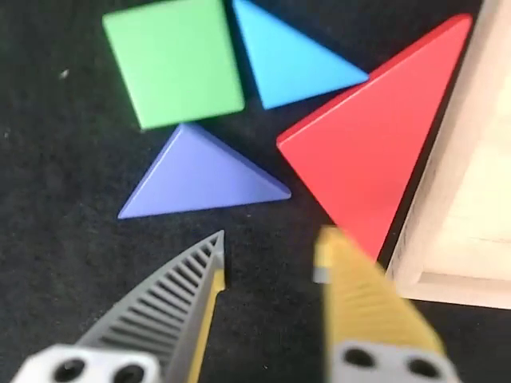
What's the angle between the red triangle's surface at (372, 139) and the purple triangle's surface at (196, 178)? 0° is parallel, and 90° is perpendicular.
2°

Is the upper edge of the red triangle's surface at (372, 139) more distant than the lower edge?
No

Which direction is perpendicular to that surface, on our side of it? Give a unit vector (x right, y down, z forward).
(0.01, 0.46, -0.89)

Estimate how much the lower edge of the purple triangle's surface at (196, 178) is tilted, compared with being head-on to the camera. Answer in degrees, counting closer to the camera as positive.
-26

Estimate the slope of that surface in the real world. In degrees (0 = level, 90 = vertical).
4°

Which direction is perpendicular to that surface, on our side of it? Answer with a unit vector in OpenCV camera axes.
(0.04, 0.46, -0.88)

